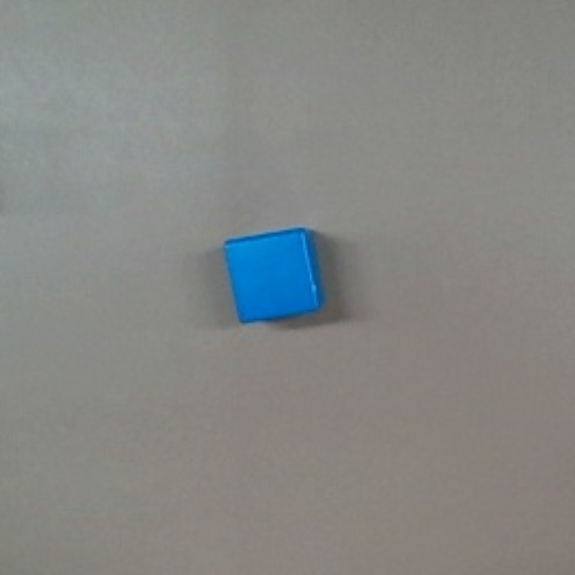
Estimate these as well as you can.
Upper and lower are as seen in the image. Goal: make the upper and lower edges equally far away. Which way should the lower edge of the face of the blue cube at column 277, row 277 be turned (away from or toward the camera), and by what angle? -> Turn it toward the camera by 5°.
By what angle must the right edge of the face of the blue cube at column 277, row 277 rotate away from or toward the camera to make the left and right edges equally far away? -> Turn it away from the camera by 10°.
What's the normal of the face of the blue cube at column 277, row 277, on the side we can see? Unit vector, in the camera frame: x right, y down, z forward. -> [-0.16, 0.10, -0.98]
